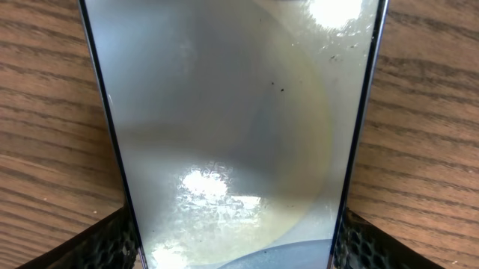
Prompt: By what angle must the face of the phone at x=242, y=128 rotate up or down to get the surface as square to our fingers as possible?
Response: Turn it down by 3°

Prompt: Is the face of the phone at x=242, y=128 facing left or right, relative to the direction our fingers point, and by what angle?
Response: Left by 1°

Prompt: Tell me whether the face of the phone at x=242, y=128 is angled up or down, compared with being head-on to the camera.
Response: Down

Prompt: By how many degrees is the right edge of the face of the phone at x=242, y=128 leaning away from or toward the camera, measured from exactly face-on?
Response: Toward the camera by 1°

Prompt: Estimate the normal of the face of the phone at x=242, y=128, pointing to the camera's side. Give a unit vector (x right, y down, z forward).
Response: x=-0.03, y=0.38, z=-0.92

